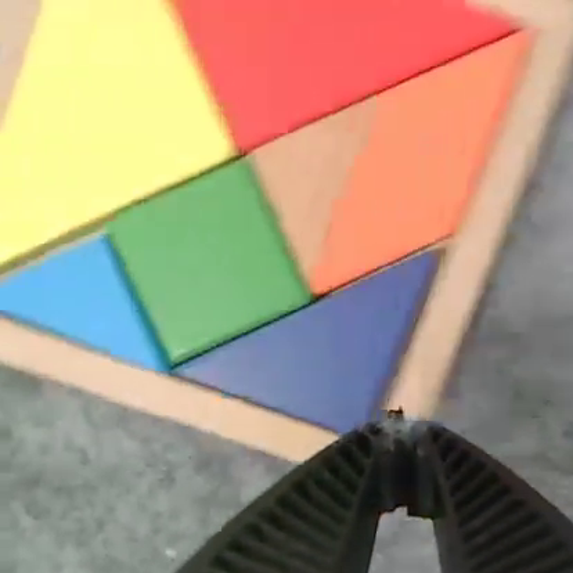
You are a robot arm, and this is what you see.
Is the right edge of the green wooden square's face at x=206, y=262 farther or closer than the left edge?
Closer
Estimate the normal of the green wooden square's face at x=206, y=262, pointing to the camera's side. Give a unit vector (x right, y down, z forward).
x=-0.22, y=0.03, z=-0.98
